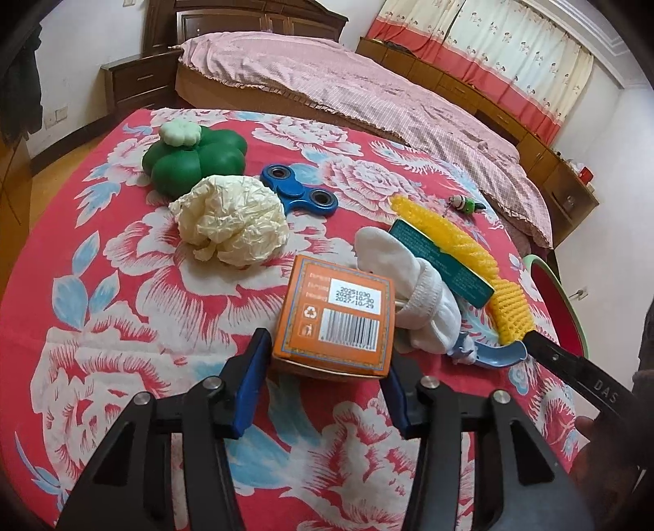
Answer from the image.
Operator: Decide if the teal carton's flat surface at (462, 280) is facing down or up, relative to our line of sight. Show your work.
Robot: Normal (right, down, forward): [-0.26, 0.32, -0.91]
Result: down
